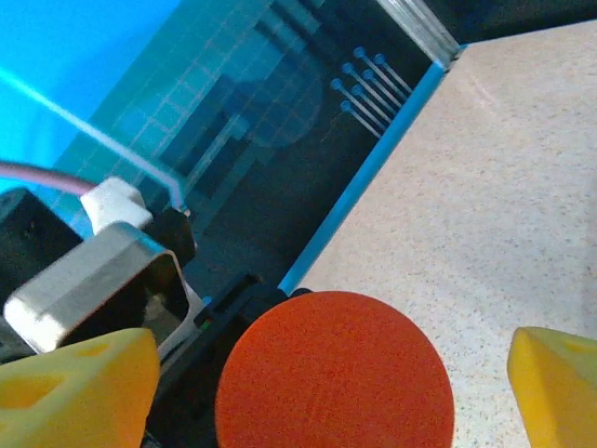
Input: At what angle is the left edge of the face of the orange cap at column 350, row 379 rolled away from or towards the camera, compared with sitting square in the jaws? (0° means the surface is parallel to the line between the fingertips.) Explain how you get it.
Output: Normal (right, down, forward): [-0.04, -0.50, -0.86]
Line between the fingertips: [1.00, -0.01, -0.08]
Result: 2 deg towards
